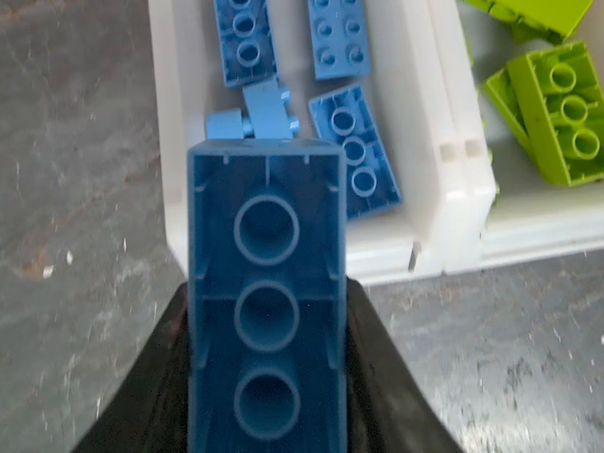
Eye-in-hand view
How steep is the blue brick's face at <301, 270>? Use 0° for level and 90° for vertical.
6°
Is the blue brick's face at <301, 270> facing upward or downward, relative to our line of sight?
downward
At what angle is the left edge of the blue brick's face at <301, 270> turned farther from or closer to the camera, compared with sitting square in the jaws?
3° farther from the camera
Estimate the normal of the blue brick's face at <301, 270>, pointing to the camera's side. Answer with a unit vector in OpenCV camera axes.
(0.03, 0.26, -0.97)
